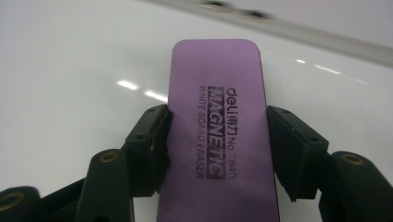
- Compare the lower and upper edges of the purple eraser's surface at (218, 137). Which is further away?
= The upper edge.
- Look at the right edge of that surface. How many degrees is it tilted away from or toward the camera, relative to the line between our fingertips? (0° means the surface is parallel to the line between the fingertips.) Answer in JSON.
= {"direction": "toward", "degrees": 3}
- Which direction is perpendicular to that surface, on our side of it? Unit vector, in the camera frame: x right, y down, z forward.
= [-0.05, -0.37, -0.93]
